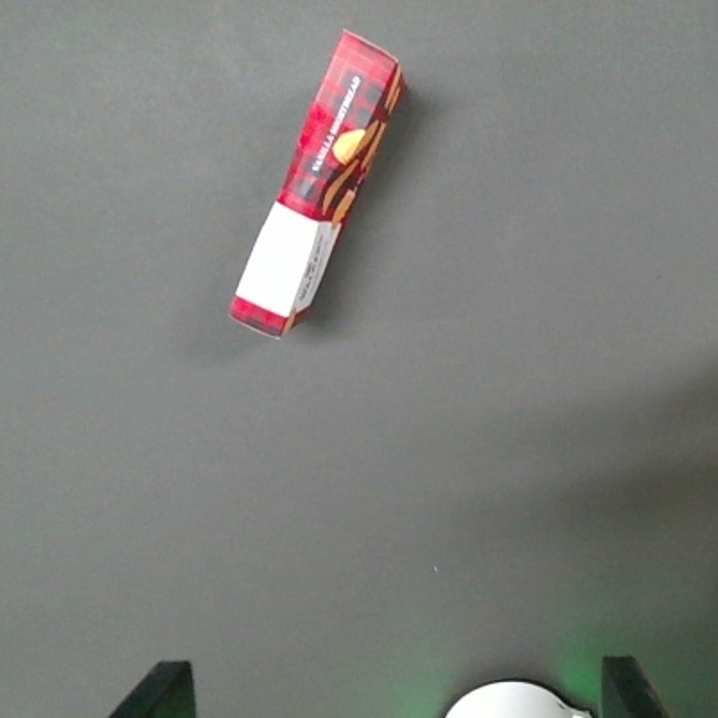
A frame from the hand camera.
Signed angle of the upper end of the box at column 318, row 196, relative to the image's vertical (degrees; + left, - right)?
-22

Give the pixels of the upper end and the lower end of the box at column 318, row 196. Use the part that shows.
column 378, row 48 and column 262, row 331

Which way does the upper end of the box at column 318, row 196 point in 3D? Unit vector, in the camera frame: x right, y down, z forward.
x=0.41, y=-0.89, z=-0.20

